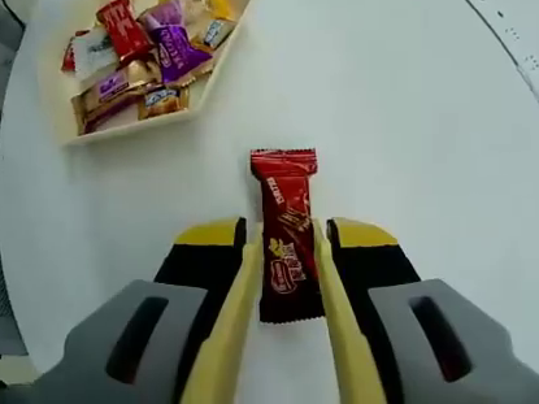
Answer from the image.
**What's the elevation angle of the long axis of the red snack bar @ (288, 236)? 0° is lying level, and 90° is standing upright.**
17 deg

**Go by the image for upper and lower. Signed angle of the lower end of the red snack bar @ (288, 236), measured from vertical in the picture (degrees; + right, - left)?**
4

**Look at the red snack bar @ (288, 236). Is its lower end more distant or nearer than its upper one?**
nearer

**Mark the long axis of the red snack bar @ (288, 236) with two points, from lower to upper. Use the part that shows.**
(294, 322) and (282, 148)

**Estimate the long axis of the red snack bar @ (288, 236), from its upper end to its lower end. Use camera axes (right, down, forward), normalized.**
[0.03, 0.91, -0.41]

